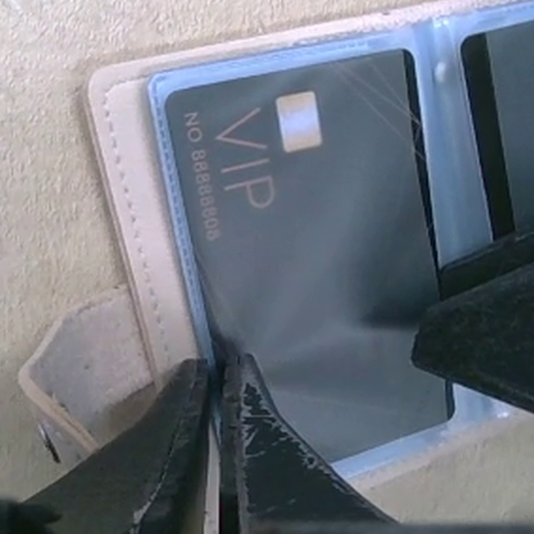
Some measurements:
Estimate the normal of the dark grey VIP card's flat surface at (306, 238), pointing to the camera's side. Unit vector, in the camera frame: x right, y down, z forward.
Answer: [0.31, 0.11, -0.94]
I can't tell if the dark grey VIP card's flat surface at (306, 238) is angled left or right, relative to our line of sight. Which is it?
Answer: Right
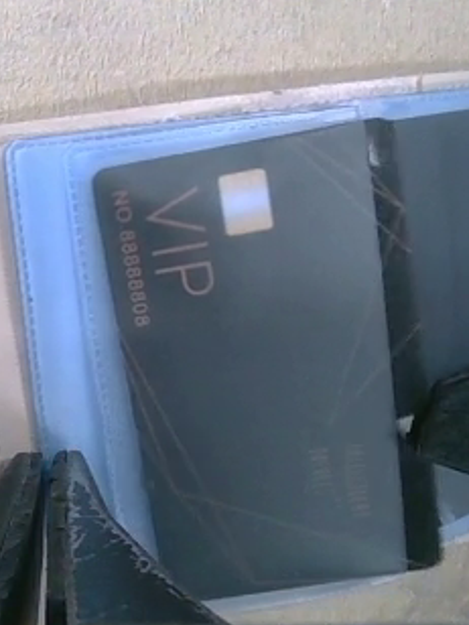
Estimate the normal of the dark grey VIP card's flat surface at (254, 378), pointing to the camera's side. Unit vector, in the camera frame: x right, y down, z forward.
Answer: [0.32, 0.06, -0.94]
